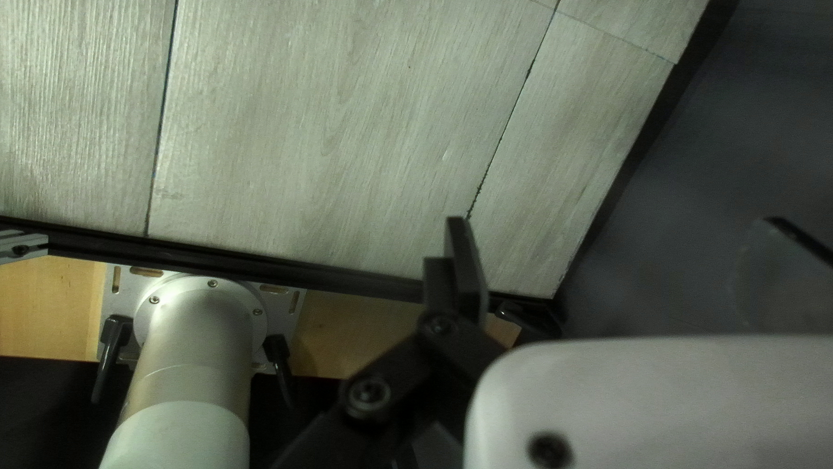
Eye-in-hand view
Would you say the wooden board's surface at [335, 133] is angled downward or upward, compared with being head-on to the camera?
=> Downward.
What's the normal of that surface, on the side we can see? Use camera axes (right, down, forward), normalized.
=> (0.25, 0.47, -0.85)
